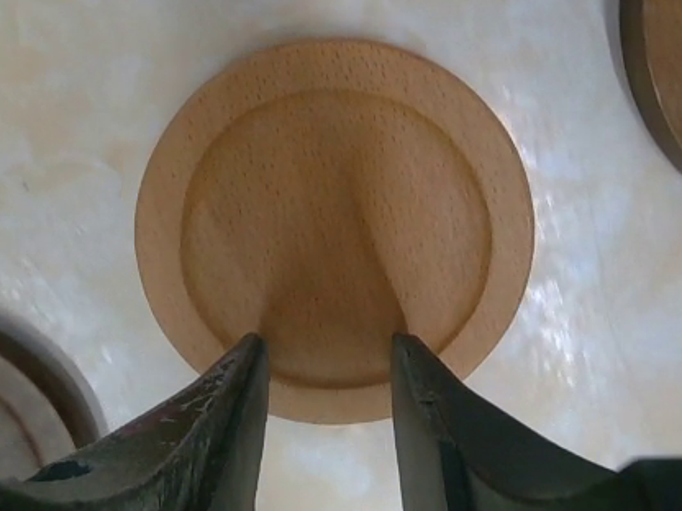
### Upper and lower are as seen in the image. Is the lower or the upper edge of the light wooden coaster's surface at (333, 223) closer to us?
The upper edge.

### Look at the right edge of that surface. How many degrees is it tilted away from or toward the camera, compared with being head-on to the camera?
Toward the camera by 1 deg.

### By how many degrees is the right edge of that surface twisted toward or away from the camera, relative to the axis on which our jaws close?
Toward the camera by 1 deg.

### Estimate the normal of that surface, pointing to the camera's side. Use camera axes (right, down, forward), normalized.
x=-0.01, y=0.30, z=-0.95

